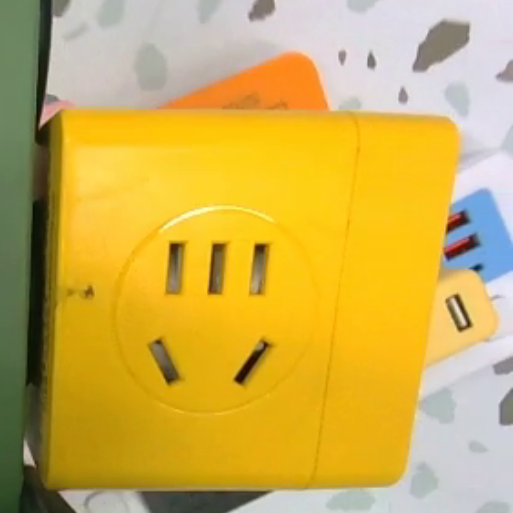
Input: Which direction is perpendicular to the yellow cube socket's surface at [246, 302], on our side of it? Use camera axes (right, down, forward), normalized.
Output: (0.42, 0.09, -0.90)
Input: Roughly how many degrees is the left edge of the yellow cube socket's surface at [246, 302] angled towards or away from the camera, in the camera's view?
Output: 24° towards.
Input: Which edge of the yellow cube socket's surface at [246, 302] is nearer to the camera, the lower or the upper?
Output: Upper.
